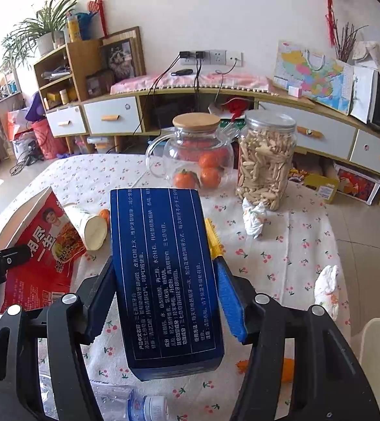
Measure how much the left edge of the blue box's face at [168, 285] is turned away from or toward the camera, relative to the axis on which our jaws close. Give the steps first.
Normal (right, down, forward): [0.21, -0.45, -0.87]
Line between the fingertips: [0.99, 0.00, 0.11]
Result: Toward by 6 deg
